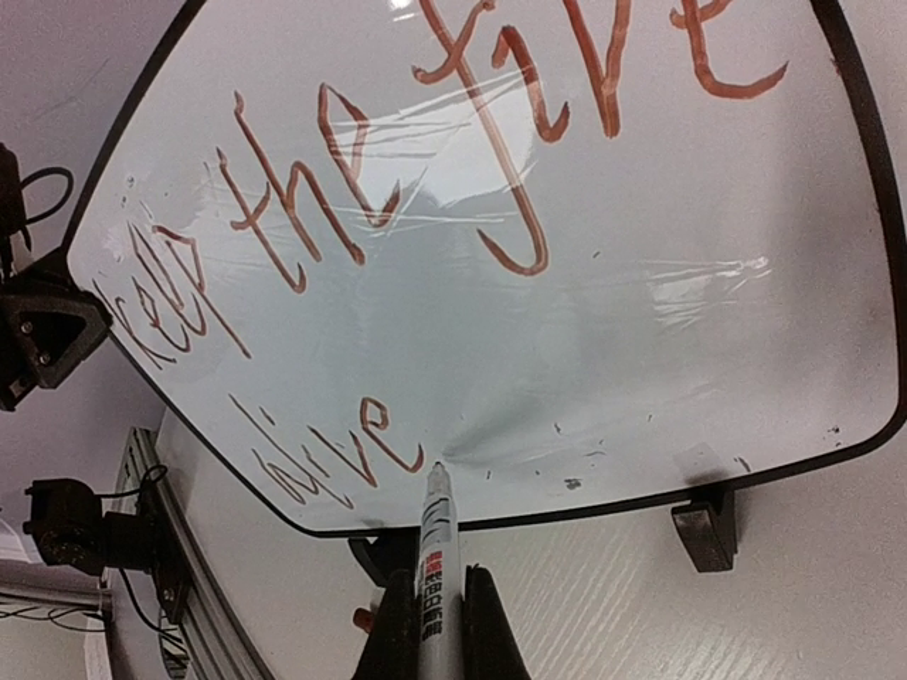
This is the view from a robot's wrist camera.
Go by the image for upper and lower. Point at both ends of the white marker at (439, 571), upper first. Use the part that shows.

(437, 463) and (443, 679)

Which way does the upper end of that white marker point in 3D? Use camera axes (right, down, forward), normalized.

x=-0.04, y=-0.07, z=1.00

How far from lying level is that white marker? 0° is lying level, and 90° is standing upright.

42°

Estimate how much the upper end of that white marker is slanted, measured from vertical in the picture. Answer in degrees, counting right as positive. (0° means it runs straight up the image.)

-2

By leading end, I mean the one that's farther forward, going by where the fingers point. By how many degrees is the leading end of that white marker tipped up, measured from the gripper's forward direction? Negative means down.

-22

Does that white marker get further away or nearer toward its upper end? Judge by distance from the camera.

further away

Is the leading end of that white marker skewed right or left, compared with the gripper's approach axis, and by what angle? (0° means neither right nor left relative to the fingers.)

left by 1°

